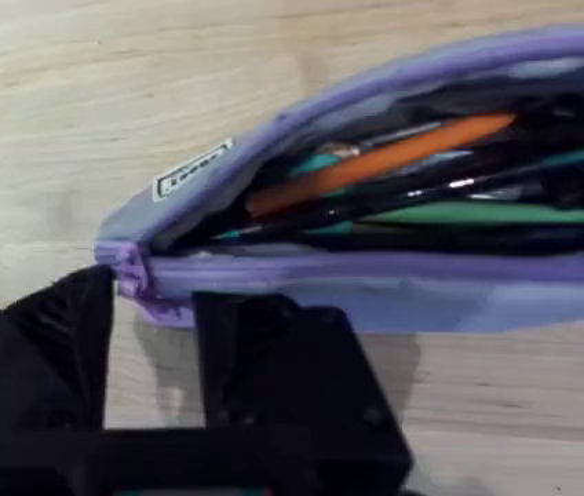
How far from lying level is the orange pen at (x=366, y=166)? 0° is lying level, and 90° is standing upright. 4°
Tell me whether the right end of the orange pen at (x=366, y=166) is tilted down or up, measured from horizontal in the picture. up
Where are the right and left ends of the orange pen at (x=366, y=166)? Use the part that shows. (x=513, y=113) and (x=247, y=210)
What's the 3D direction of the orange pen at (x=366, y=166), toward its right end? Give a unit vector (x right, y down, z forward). (0.94, -0.33, 0.02)
